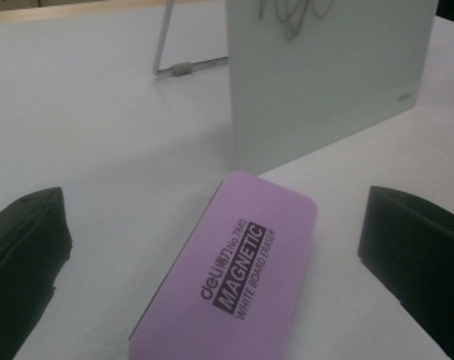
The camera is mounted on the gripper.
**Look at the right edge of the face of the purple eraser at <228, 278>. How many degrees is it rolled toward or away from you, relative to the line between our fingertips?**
5 deg away from me

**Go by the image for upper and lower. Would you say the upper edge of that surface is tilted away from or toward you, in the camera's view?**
Away from me

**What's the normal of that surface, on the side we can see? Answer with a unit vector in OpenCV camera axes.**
[0.19, -0.68, -0.70]

